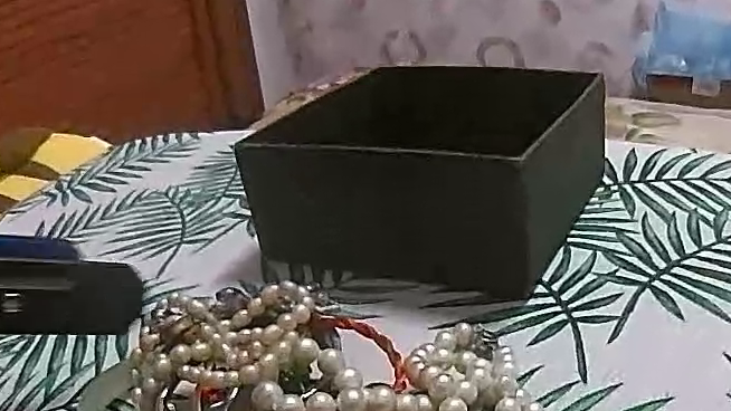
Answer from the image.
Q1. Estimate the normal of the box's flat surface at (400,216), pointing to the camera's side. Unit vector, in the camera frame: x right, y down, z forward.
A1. (-0.49, 0.44, -0.75)

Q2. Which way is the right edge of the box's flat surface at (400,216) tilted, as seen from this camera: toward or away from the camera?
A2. Toward the camera

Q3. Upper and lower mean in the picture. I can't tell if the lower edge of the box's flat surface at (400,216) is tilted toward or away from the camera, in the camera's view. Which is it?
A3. Away from the camera

